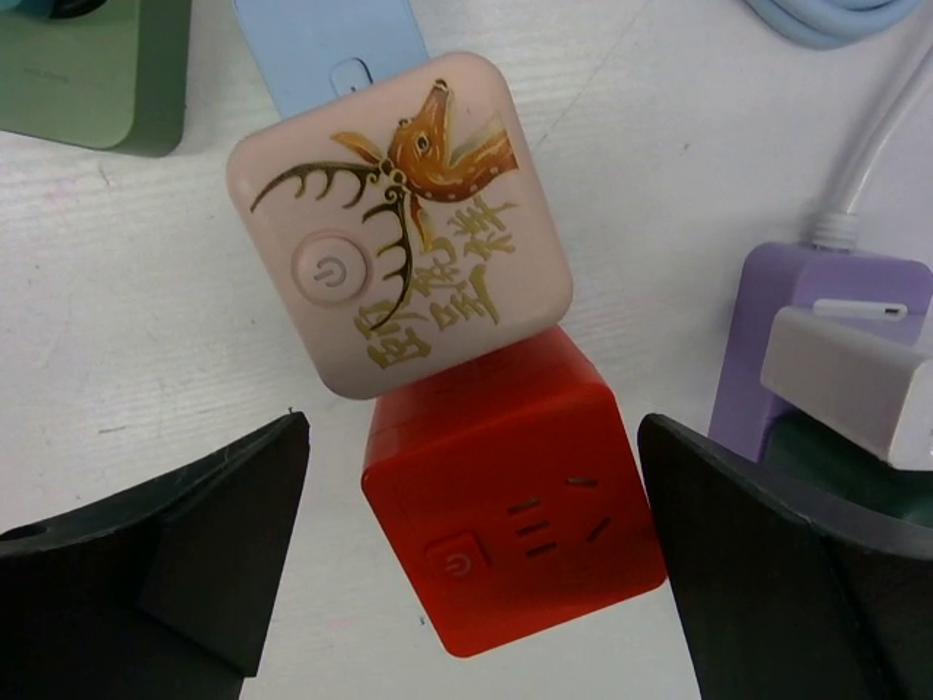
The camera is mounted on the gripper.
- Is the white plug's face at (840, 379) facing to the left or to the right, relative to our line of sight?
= Left
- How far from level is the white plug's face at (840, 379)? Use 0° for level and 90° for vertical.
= 89°
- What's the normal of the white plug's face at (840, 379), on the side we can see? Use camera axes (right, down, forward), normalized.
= x=-0.99, y=-0.09, z=-0.09
